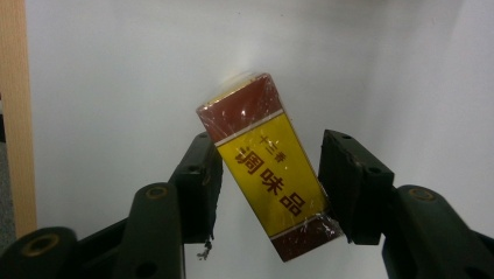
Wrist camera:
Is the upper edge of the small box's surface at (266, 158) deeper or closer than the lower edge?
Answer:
Closer.
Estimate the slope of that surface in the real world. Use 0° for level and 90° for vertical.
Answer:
1°.
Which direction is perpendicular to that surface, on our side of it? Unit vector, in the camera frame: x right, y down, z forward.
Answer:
[0.05, 0.26, -0.97]
